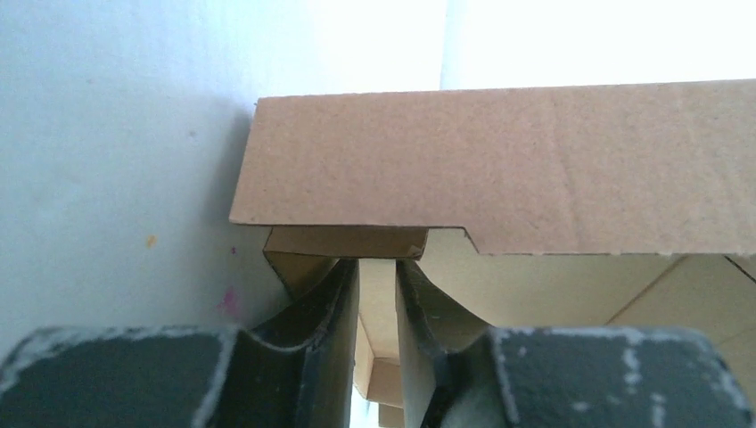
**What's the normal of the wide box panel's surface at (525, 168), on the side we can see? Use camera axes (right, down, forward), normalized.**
(-0.05, -0.37, -0.93)

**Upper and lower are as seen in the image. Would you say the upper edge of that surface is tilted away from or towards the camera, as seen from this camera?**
Away from the camera.

